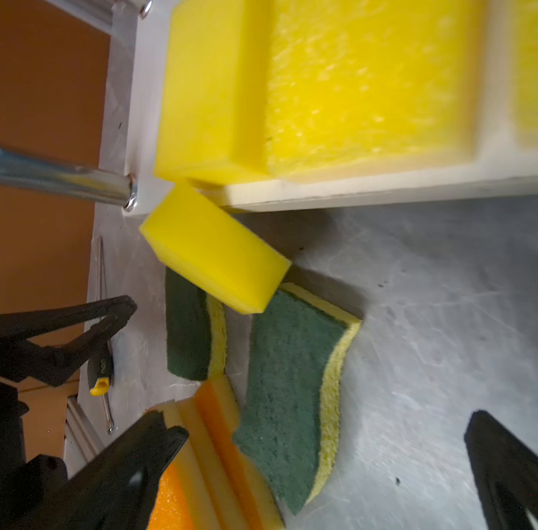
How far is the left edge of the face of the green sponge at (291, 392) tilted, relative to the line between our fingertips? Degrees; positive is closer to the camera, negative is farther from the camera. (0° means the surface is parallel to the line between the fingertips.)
-42

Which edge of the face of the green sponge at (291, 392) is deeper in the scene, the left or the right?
Left.

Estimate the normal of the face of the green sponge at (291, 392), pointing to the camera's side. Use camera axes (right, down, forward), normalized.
x=-0.77, y=-0.05, z=-0.63

